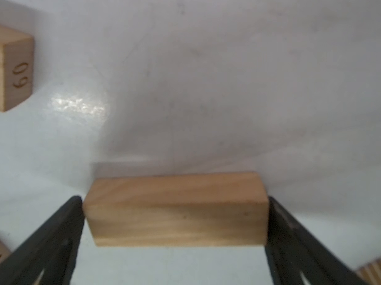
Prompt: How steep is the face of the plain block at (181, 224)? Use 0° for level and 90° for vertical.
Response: 4°

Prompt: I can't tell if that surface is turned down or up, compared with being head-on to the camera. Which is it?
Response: Down

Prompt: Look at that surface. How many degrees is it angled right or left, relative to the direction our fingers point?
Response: 5° left

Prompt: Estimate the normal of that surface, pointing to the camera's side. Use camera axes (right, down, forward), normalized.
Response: x=0.01, y=0.52, z=-0.86

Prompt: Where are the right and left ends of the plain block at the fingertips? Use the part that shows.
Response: (270, 210) and (81, 214)

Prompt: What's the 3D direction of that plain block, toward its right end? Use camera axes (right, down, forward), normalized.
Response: x=1.00, y=-0.06, z=-0.04

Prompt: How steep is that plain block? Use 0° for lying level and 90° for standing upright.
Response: 1°

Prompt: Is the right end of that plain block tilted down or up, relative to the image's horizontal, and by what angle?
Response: 1° up

